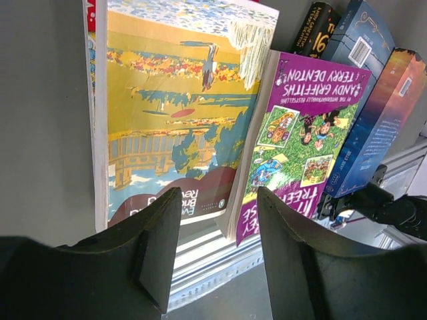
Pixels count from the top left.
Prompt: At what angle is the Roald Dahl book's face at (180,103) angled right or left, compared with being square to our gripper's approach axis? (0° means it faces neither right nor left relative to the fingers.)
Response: right by 35°

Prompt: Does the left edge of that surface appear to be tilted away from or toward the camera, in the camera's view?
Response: toward the camera

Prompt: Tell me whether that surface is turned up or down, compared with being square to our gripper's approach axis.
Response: up

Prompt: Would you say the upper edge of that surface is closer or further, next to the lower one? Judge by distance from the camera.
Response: closer

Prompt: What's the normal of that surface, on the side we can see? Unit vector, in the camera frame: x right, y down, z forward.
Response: [0.53, 0.46, -0.71]

